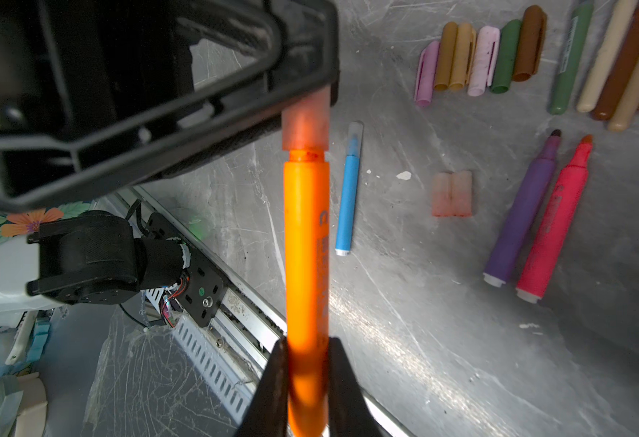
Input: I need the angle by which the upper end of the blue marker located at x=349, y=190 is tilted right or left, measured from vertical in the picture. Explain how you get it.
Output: Ends: upper x=357, y=121; lower x=342, y=256
Result: Right by 6 degrees.
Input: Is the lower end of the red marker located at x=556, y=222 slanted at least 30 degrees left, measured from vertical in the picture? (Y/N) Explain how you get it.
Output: Ends: lower x=527, y=301; upper x=589, y=135
Result: N
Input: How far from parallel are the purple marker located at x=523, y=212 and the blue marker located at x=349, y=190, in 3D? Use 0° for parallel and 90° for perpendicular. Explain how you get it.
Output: Ends: upper x=558, y=129; lower x=492, y=285
Axis, lower to upper (right, down, forward): (0.40, -0.92, -0.04)
Other ends: upper x=357, y=121; lower x=342, y=256
Other axis, lower to upper: (0.13, -0.99, 0.10)
Result: 18 degrees.
